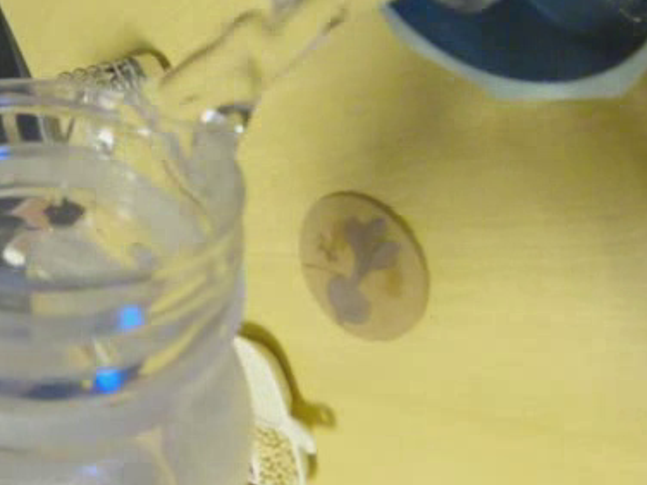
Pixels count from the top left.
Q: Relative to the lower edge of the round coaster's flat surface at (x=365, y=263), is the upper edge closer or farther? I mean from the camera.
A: closer
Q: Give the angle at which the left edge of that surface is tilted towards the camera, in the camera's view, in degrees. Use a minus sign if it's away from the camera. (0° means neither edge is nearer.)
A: -42
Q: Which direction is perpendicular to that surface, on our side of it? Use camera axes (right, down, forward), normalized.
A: [-0.67, 0.36, -0.65]
